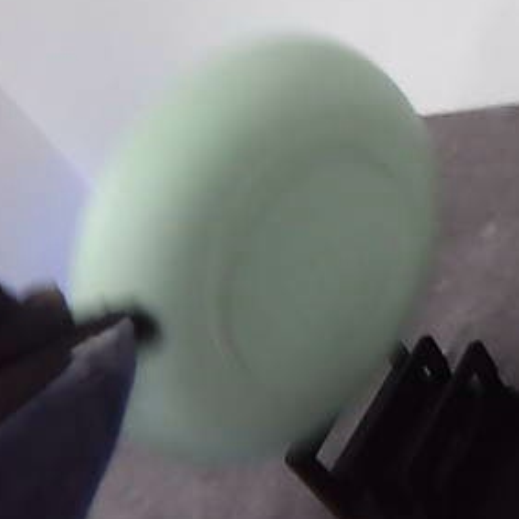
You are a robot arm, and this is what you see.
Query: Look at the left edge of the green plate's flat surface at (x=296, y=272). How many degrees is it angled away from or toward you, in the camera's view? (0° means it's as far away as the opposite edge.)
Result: 40 deg toward
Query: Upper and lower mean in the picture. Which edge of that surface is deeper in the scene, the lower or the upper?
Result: lower
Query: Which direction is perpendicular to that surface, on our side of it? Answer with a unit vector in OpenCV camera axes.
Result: [0.59, 0.23, -0.78]
